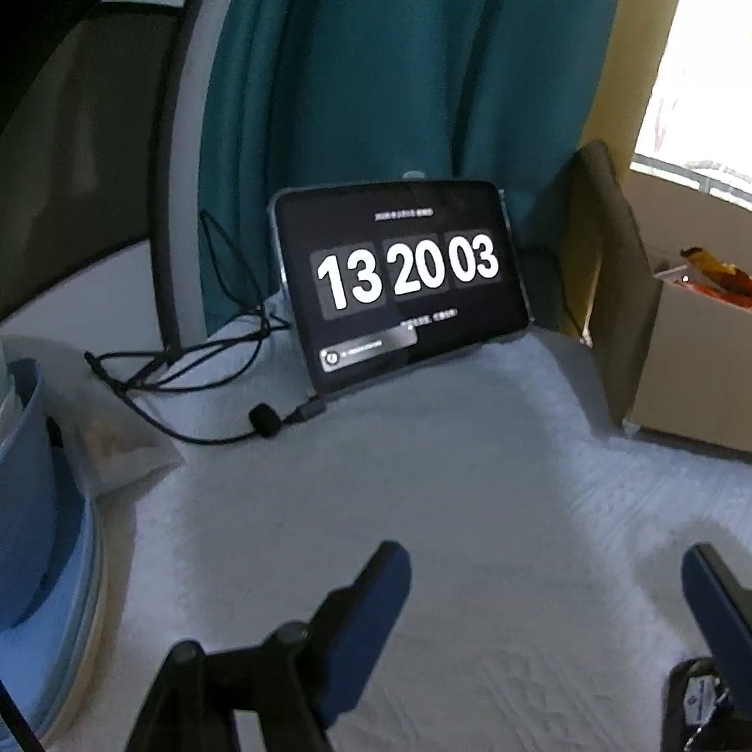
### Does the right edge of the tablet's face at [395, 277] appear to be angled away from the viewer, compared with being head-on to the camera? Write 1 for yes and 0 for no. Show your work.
Normal (right, down, forward): [0.39, -0.07, -0.92]
Result: 1

